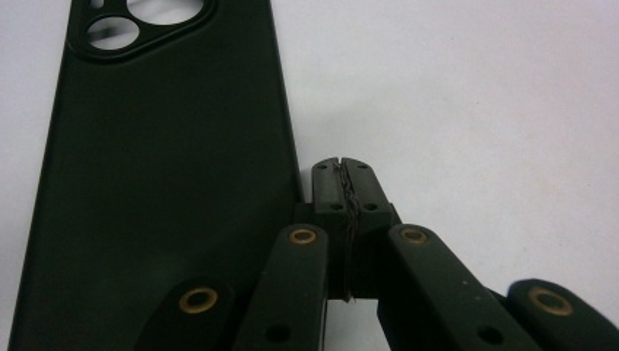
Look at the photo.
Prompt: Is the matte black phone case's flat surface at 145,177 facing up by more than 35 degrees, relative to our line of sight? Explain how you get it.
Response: Normal (right, down, forward): [0.09, -0.40, -0.91]
Result: no

